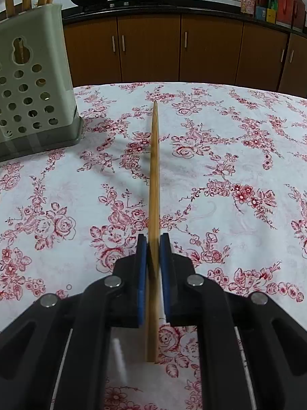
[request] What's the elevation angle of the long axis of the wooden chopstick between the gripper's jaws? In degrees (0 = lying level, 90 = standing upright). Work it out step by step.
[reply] Ends: upper x=155, y=100; lower x=152, y=362
Axis, lower to upper (right, down, forward): x=0.01, y=-0.79, z=0.62
Up: x=0.00, y=-0.59, z=-0.81
Result: 2 degrees
